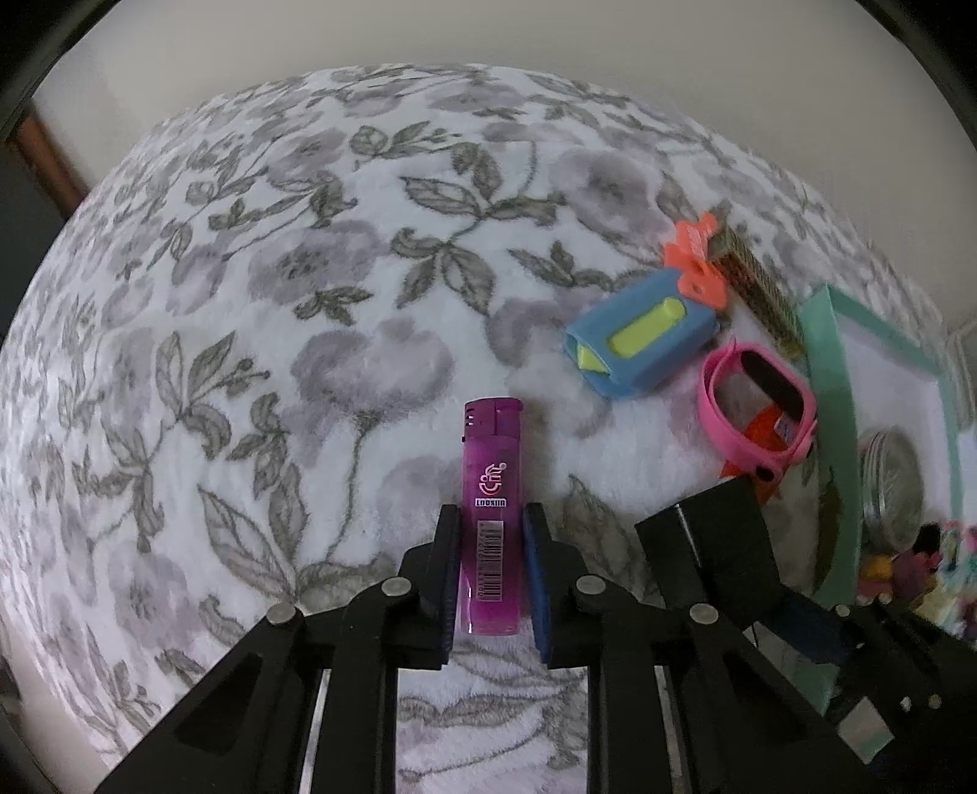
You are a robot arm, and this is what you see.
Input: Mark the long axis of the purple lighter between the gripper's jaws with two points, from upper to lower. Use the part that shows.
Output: (x=491, y=397) and (x=493, y=636)
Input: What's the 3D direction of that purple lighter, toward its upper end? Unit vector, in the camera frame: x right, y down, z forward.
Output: (-0.01, -0.95, 0.31)
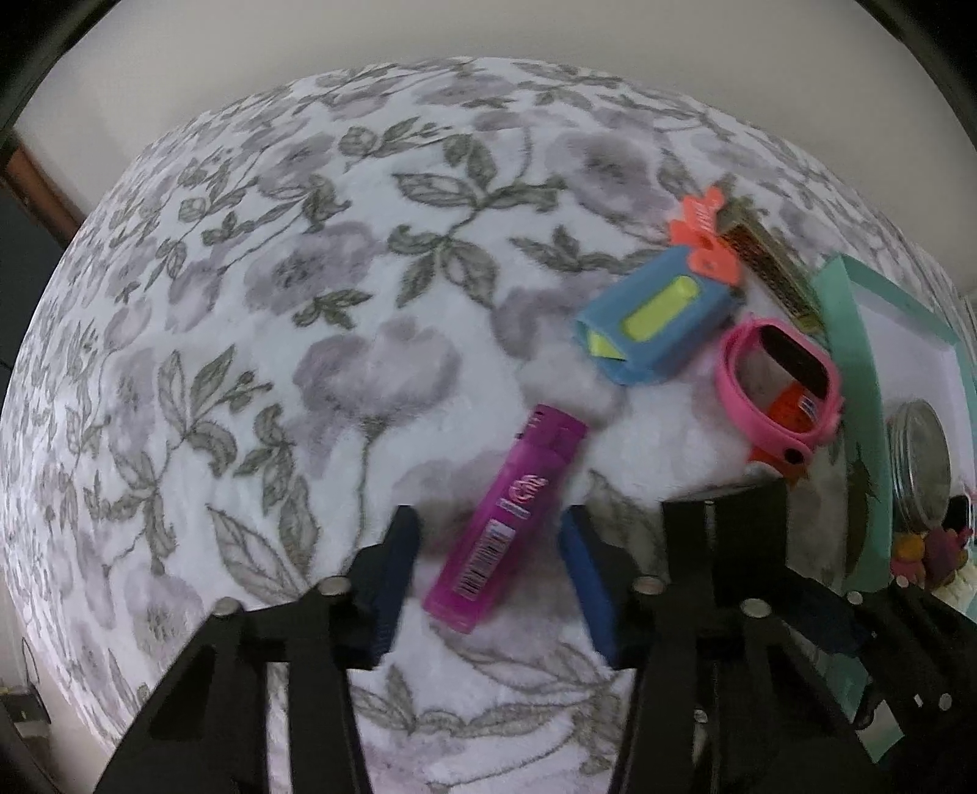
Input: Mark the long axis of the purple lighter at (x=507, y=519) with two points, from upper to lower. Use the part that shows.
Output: (x=565, y=413) and (x=444, y=623)
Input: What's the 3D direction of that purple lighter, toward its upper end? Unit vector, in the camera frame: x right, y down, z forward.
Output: (0.50, -0.83, 0.27)
